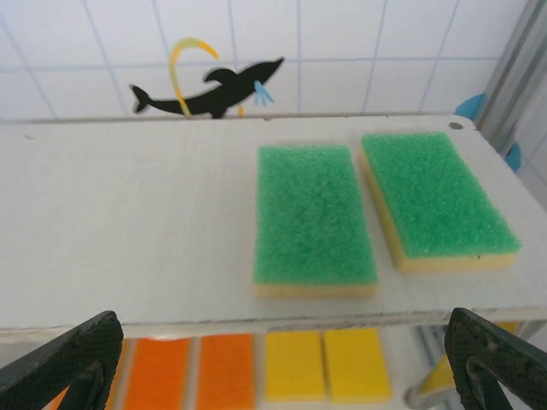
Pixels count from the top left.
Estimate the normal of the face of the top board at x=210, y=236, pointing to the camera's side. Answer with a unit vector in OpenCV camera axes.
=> [-0.01, -0.69, -0.72]
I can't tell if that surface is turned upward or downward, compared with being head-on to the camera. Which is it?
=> up
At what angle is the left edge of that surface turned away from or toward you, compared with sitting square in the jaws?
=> toward by 1 degree
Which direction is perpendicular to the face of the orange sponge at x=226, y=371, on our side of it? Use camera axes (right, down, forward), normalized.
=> [-0.01, -0.69, -0.73]
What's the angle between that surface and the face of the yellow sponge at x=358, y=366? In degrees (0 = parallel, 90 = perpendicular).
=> 4 degrees
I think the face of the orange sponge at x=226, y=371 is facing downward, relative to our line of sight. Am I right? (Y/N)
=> N
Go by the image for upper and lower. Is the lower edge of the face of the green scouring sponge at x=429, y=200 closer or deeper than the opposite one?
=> closer
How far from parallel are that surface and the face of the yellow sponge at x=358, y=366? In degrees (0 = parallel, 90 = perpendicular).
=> 4 degrees
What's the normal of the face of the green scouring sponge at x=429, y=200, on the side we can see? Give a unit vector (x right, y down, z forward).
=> [-0.02, -0.68, -0.74]
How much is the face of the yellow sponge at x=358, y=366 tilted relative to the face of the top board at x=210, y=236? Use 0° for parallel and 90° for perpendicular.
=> 4 degrees
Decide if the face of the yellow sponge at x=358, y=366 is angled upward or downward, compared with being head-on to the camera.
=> up
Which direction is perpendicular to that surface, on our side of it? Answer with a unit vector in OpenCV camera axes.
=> [0.02, -0.64, -0.77]
